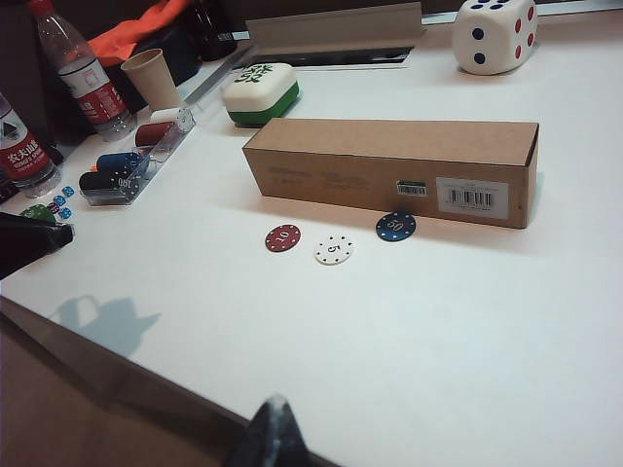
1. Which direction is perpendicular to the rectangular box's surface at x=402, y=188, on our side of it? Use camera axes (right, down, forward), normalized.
(-0.47, 0.66, -0.59)
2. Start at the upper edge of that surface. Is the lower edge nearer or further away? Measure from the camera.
further away
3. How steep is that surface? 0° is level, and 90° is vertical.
87°
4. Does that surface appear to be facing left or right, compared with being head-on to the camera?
left
